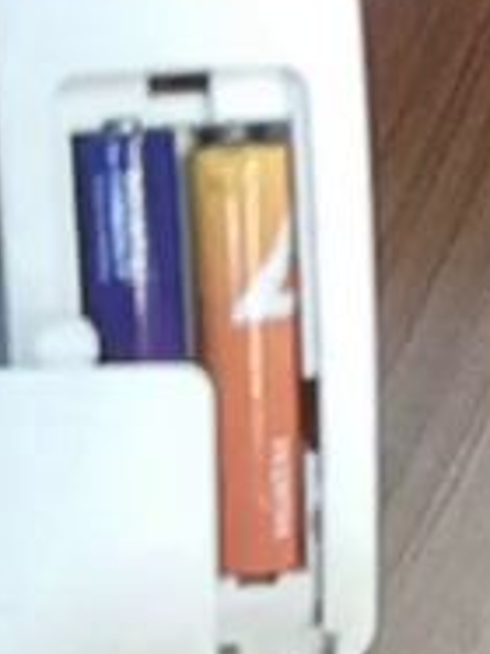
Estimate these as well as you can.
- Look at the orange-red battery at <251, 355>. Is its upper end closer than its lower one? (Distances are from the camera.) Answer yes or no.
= yes
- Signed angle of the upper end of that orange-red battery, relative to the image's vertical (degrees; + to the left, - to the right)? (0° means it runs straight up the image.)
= 5
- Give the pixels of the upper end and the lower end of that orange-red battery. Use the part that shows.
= <230, 133> and <268, 578>
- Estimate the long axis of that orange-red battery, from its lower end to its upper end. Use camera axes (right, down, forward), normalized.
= [-0.09, -0.98, -0.15]
